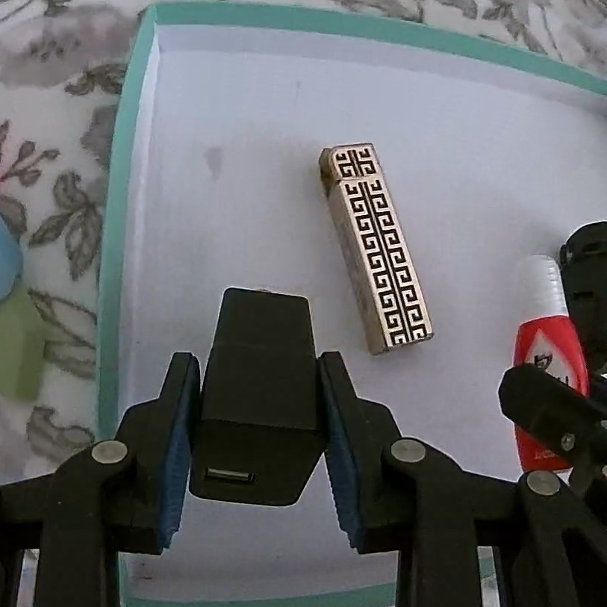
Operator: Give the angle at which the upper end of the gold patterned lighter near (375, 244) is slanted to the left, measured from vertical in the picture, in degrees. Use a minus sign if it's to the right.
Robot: 16
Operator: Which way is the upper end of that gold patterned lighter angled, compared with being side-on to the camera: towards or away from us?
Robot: Away
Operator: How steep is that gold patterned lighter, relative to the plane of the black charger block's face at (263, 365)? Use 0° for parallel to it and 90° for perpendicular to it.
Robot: 37°
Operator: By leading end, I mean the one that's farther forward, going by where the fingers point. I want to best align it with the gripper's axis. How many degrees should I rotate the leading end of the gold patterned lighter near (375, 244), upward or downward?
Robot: Turn it down by 58°
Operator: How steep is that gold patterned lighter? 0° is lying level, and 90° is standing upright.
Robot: 1°
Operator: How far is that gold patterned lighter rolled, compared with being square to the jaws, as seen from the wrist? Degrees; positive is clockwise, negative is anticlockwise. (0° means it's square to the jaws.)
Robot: -14
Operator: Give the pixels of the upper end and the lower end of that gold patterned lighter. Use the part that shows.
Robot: (343, 142) and (402, 348)
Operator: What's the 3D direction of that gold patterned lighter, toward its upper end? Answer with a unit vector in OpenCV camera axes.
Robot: [-0.22, -0.96, 0.15]
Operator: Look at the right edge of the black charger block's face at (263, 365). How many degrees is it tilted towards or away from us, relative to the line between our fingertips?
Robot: Away by 4°
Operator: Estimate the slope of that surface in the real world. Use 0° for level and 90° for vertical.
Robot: 37°
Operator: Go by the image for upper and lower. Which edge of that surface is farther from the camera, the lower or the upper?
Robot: Upper
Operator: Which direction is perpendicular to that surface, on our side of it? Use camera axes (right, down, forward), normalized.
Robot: [0.15, -0.75, -0.64]
